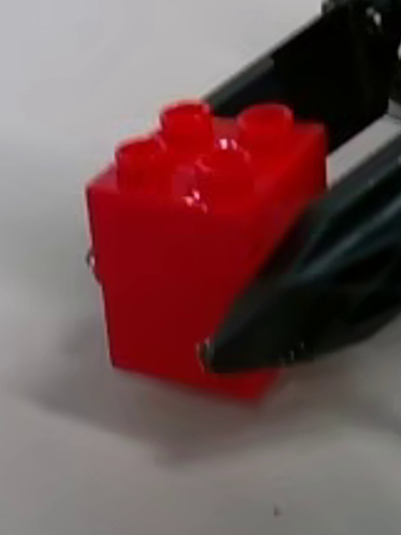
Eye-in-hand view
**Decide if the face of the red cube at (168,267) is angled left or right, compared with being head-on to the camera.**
Left

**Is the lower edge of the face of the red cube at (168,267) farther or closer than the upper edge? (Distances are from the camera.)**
Farther

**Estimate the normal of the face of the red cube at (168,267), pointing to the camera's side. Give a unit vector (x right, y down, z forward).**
(-0.38, 0.50, -0.78)

